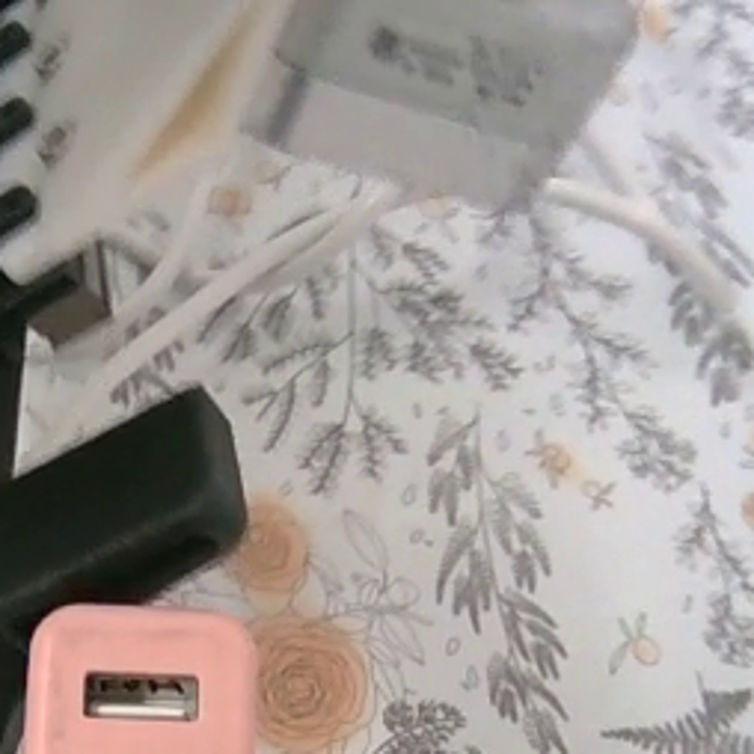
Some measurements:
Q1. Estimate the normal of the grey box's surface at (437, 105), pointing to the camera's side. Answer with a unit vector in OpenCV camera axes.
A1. x=0.23, y=0.48, z=-0.85

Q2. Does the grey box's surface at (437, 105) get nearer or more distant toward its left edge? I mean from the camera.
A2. nearer

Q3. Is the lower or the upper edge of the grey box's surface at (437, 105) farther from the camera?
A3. lower

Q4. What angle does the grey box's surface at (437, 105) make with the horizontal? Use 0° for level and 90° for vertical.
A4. 62°

